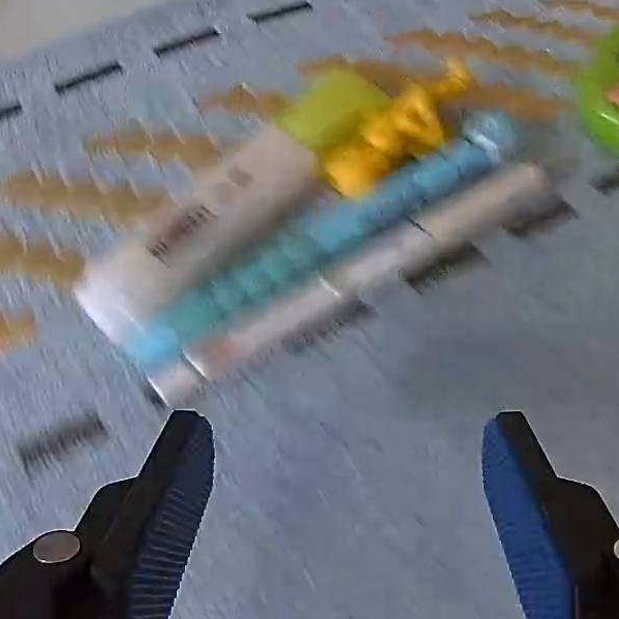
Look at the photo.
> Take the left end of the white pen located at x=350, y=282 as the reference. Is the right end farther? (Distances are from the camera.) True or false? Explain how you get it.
Ends: right x=542, y=167; left x=157, y=395
Axis, left to right (right, down, forward): (0.84, -0.49, 0.24)
Result: true
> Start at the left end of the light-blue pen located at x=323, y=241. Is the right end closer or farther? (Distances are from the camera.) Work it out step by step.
Ends: right x=517, y=128; left x=130, y=356
Axis, left to right (right, down, forward): (0.83, -0.51, 0.24)
Result: farther
